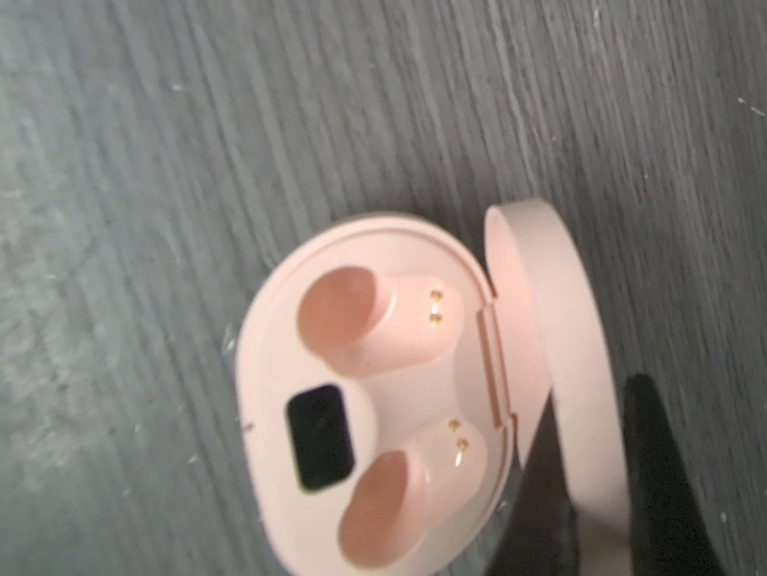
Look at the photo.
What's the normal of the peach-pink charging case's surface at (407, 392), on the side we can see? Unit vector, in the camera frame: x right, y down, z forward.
x=0.14, y=0.20, z=-0.97
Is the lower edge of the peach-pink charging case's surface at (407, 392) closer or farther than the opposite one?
Farther.
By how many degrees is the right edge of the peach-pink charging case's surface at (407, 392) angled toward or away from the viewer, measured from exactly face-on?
12° away from the viewer.
